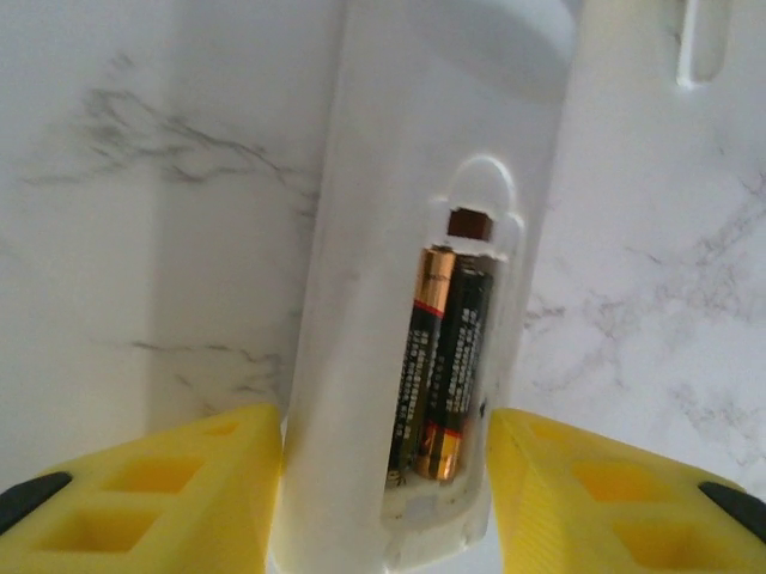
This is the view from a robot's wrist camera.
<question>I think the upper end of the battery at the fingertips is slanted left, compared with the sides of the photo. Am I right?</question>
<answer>No.</answer>
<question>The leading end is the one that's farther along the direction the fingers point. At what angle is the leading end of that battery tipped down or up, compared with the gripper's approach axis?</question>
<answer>Up by 67°.</answer>
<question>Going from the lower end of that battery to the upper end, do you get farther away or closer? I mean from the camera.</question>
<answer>Closer.</answer>
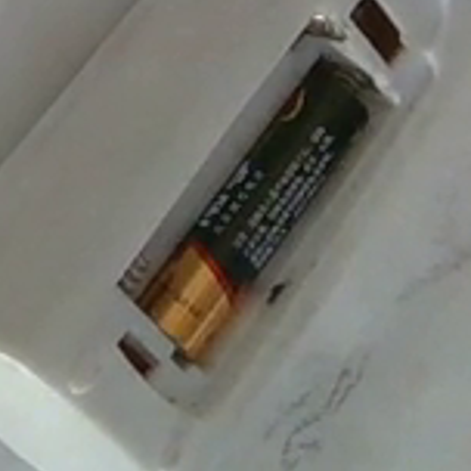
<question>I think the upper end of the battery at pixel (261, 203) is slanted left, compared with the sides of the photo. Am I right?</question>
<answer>No.</answer>
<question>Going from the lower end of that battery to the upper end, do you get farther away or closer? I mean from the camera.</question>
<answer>Farther away.</answer>
